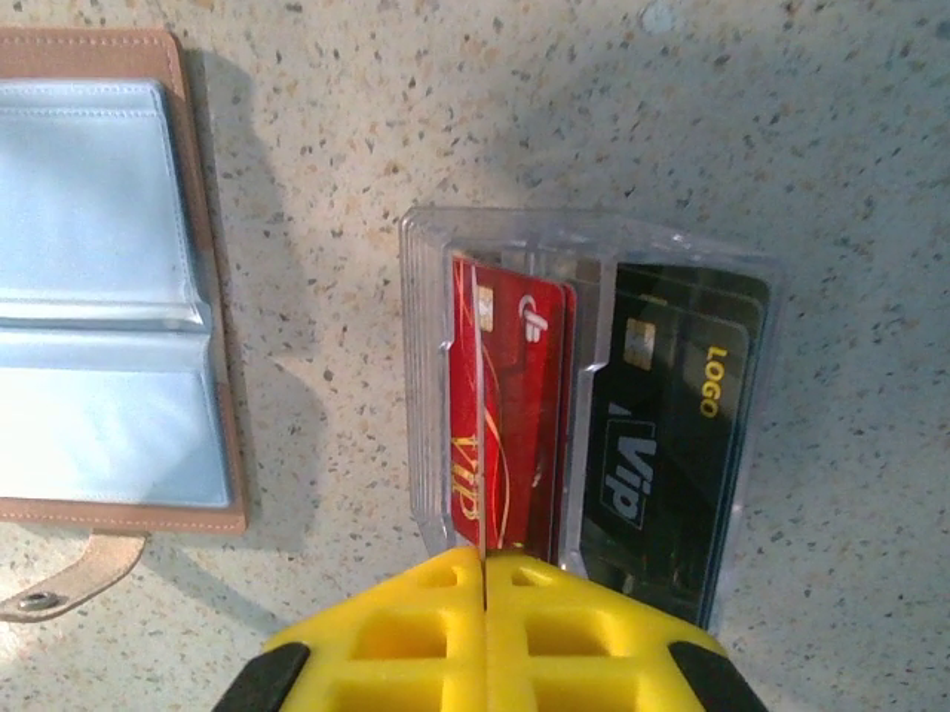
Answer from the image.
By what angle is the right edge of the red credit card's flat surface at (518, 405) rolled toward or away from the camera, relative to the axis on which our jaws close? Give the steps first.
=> Normal (right, down, forward): x=-0.74, y=0.21, z=-0.64
Line between the fingertips: x=1.00, y=-0.01, z=-0.01
Result: Toward the camera by 47 degrees.
